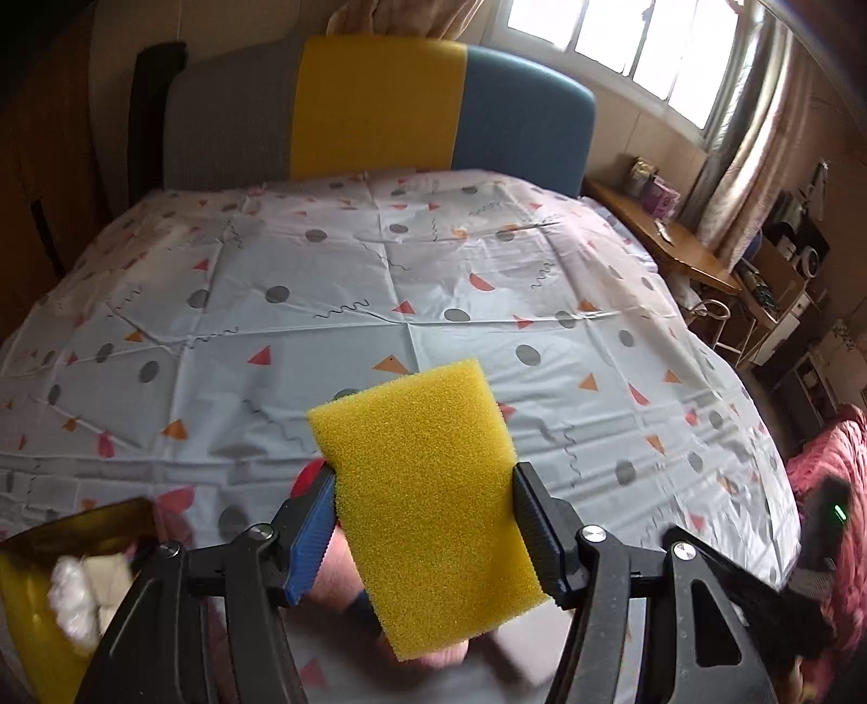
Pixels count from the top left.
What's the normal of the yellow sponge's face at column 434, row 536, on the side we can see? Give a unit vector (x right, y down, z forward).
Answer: (0.08, -0.38, -0.92)
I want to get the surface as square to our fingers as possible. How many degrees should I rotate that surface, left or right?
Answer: turn it left by 3°
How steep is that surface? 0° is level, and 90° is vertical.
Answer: 19°
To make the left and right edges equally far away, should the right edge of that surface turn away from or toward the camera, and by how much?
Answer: turn it toward the camera by 5°
